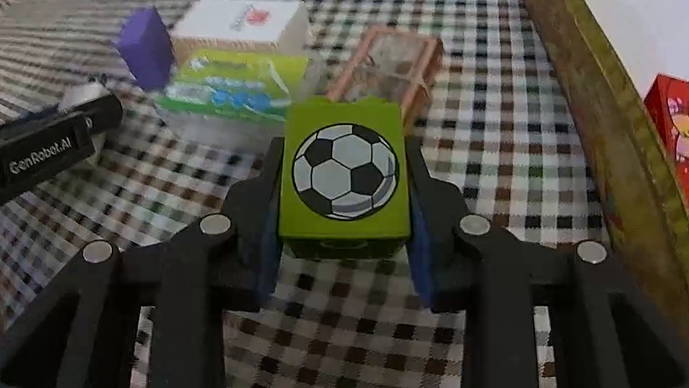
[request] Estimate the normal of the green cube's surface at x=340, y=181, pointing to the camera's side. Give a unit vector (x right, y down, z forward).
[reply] [0.01, -0.29, -0.96]
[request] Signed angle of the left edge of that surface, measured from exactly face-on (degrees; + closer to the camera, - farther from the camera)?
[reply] 0
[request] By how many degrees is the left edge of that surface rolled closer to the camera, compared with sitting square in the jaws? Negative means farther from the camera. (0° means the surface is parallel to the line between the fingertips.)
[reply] 0
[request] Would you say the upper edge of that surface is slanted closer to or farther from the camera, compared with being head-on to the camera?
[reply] Farther from the camera
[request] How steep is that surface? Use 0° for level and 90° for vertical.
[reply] 15°
